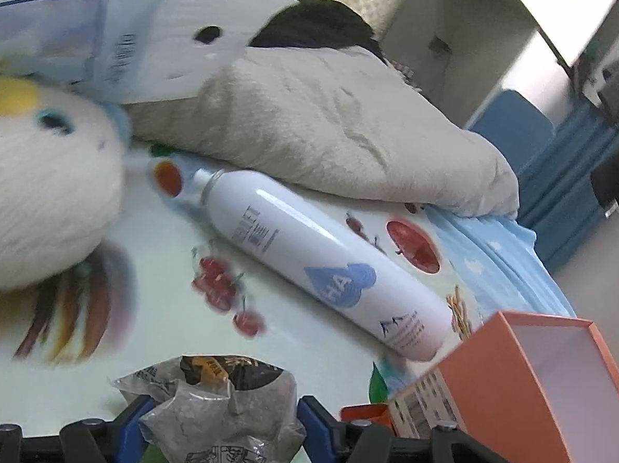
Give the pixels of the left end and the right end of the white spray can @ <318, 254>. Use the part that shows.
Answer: <183, 171> and <445, 346>
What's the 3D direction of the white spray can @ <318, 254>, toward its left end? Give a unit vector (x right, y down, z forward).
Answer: [-0.84, -0.55, -0.06]
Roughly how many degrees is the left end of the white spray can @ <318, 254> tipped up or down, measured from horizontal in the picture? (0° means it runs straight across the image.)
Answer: 34° up.
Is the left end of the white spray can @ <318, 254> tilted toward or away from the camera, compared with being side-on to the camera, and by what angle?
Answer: 7° toward the camera.
